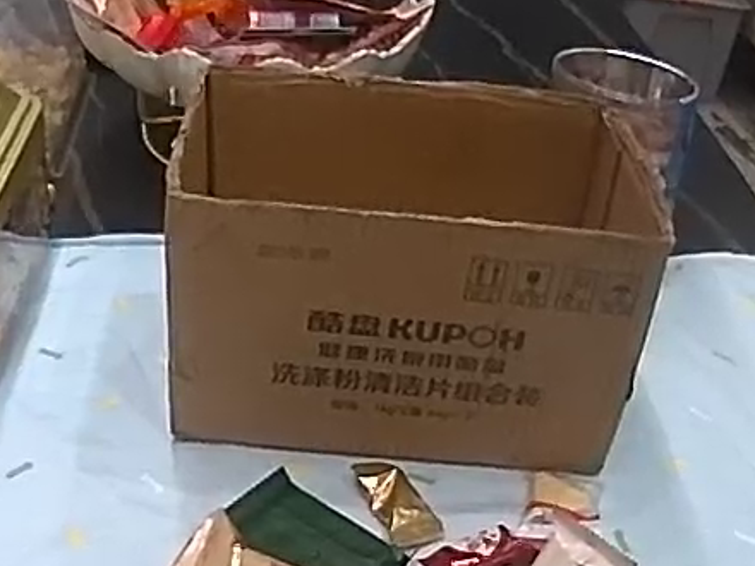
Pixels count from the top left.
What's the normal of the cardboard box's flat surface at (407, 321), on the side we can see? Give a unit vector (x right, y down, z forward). (-0.01, 0.59, -0.81)
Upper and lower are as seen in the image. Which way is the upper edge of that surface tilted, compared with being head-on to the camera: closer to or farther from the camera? Closer.
